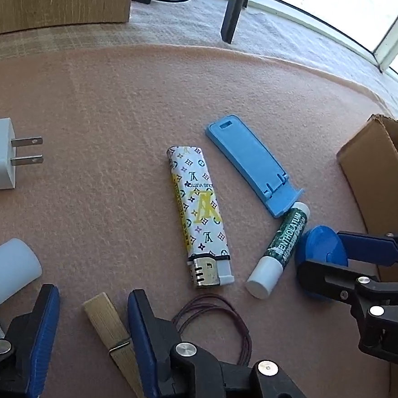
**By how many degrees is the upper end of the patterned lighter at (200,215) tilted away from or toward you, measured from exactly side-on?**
away from me by 21 degrees

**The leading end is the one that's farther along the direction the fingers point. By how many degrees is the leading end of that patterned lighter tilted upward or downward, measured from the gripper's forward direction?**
upward by 53 degrees

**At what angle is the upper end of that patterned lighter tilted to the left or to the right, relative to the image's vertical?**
to the left by 13 degrees

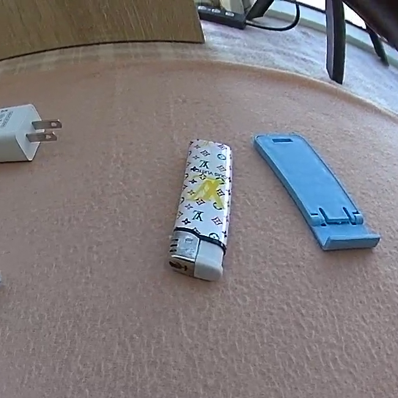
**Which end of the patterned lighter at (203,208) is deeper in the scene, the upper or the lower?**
the upper end

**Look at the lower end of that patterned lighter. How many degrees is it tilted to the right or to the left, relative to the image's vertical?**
to the left by 6 degrees

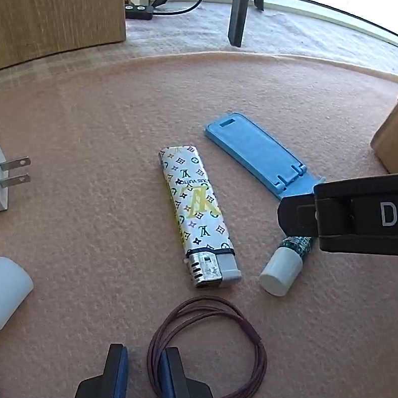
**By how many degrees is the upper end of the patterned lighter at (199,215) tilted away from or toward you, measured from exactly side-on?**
away from me by 31 degrees

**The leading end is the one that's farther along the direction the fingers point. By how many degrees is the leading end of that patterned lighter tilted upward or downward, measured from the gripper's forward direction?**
upward by 53 degrees

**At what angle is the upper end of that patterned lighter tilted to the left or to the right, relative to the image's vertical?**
to the left by 18 degrees

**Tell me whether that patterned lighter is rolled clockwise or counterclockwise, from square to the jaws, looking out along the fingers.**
counterclockwise

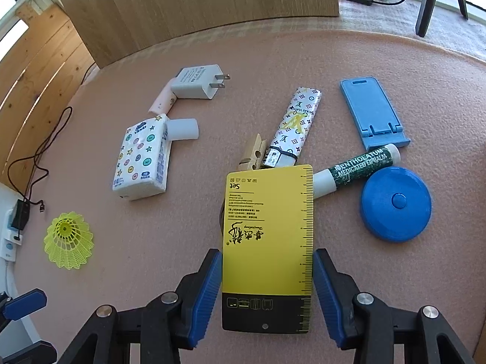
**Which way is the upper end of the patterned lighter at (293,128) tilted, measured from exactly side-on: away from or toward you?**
away from me

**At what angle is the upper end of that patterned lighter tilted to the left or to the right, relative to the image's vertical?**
to the right by 22 degrees

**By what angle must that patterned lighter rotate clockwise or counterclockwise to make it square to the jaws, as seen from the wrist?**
turn it counterclockwise by 24 degrees

